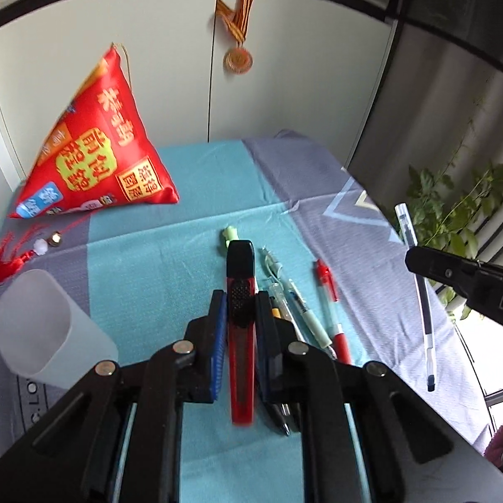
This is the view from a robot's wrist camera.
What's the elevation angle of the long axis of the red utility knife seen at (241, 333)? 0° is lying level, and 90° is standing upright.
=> 18 deg
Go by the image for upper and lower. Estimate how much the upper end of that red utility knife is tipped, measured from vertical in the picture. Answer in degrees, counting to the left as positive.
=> 1
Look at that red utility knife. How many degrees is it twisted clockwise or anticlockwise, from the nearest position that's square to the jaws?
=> anticlockwise by 1 deg
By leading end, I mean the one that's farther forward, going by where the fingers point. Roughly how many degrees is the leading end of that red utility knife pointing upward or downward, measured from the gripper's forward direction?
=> up by 53 deg
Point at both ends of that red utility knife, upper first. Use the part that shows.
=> (240, 240) and (243, 424)
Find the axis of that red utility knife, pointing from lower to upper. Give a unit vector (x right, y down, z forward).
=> x=-0.02, y=-0.95, z=0.30
